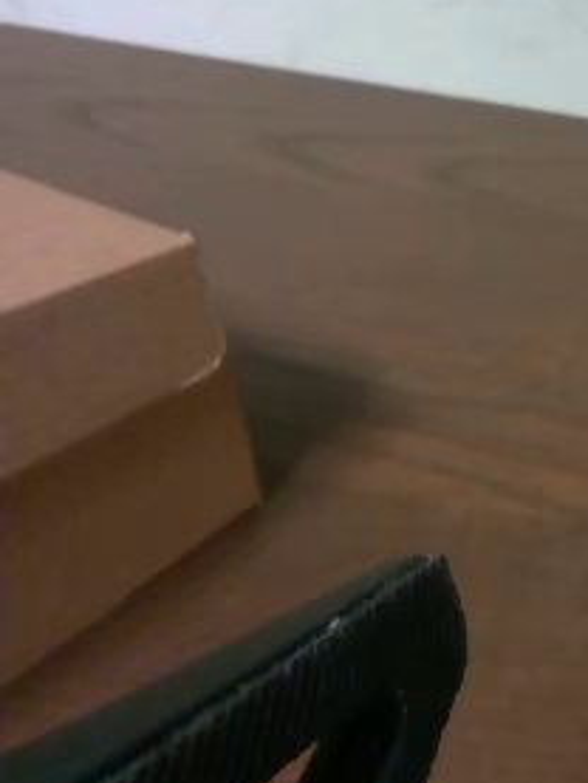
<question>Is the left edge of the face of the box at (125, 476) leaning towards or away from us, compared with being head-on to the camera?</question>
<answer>towards us</answer>
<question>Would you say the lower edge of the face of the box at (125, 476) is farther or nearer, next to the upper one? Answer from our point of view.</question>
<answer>farther</answer>
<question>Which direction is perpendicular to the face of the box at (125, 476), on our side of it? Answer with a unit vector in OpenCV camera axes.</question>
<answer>x=0.71, y=0.39, z=-0.59</answer>
